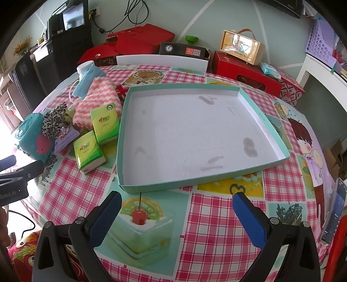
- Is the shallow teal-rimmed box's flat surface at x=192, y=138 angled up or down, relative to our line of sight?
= Up
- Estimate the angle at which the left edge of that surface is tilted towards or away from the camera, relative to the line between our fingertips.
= 3 degrees towards the camera
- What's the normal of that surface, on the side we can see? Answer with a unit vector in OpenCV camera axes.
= [0.04, -0.63, -0.78]
